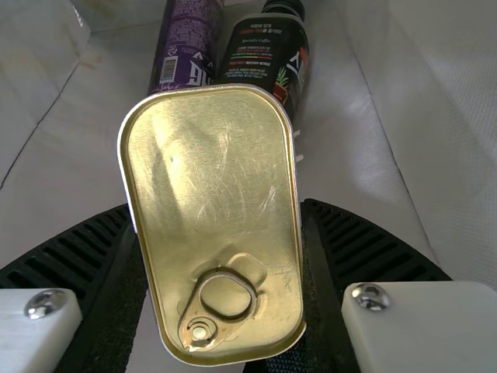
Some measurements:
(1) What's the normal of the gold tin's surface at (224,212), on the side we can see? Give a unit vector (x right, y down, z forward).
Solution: (0.08, 0.13, -0.99)
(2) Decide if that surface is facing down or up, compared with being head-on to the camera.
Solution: down
